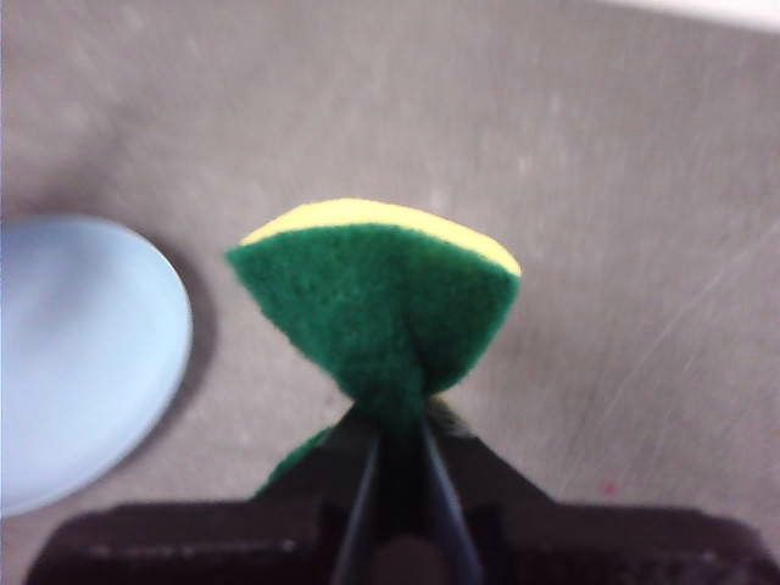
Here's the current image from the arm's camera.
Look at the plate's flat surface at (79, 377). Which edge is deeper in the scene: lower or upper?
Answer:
upper
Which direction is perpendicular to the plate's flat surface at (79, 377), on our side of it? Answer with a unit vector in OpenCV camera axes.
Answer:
(0.03, -0.48, -0.87)
